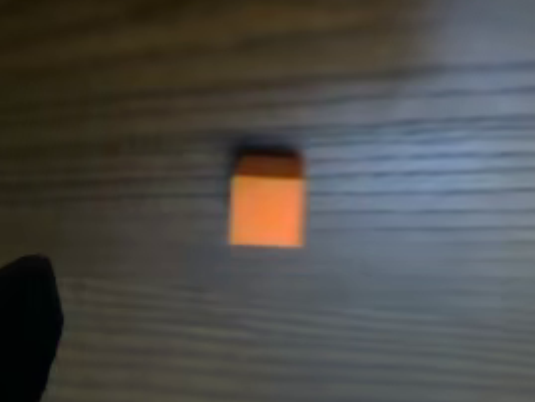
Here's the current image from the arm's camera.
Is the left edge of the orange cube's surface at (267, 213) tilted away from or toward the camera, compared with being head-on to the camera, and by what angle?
6° away
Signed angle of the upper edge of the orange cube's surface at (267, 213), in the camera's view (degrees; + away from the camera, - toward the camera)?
-8
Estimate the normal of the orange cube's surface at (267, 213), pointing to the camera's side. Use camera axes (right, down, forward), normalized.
x=-0.11, y=0.12, z=-0.99
